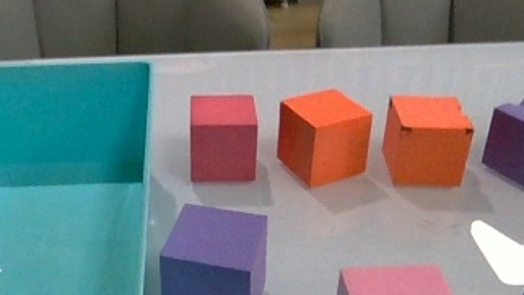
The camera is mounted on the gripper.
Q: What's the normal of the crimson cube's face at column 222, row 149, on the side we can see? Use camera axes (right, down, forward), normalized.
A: x=0.10, y=0.54, z=-0.83
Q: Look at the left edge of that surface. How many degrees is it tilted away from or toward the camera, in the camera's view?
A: 3° toward the camera
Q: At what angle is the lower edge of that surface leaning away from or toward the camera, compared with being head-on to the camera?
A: 33° away from the camera
